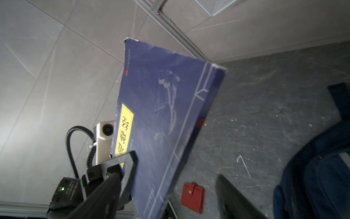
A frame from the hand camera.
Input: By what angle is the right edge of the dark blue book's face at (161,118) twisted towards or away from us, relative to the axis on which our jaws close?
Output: 49 degrees towards us
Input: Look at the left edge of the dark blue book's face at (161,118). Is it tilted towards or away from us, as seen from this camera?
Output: away from us
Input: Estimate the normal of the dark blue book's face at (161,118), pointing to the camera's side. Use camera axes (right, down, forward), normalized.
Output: x=-0.72, y=0.06, z=-0.70
